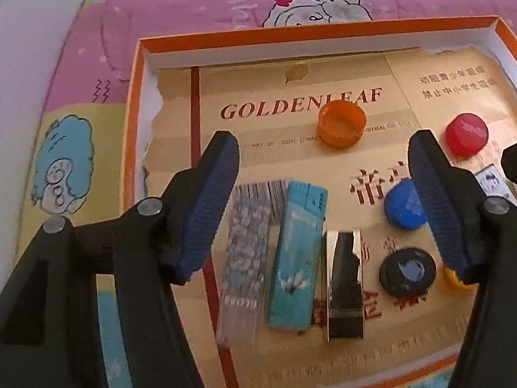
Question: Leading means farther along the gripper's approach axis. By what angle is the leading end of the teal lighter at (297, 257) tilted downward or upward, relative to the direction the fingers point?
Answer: up by 33 degrees

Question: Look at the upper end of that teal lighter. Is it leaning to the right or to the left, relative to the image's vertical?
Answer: right

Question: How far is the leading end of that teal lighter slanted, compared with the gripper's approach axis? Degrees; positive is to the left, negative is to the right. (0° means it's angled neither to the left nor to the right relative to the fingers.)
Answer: -9

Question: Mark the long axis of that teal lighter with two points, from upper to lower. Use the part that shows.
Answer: (310, 183) and (285, 329)

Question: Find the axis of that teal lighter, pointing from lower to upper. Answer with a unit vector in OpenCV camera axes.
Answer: x=0.23, y=-0.94, z=0.27

